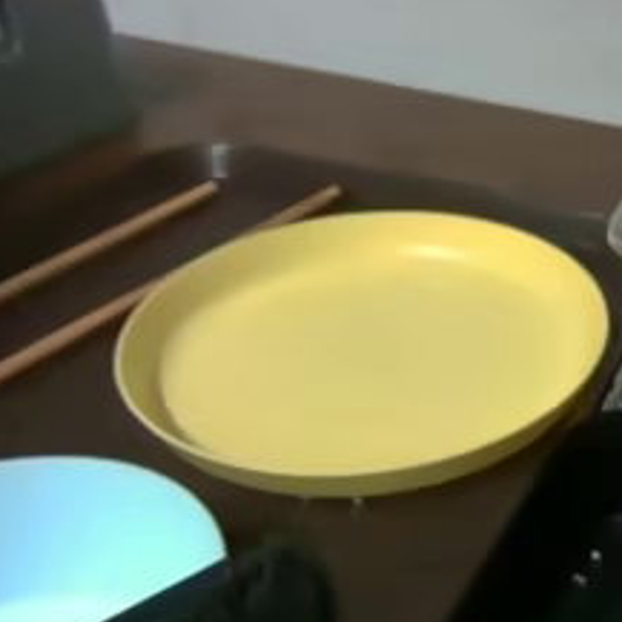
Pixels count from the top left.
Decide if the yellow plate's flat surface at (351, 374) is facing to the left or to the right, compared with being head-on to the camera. Left
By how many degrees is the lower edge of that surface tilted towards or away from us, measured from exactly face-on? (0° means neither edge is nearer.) 53° towards
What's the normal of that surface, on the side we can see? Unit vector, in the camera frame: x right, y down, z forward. [-0.14, -0.83, -0.54]
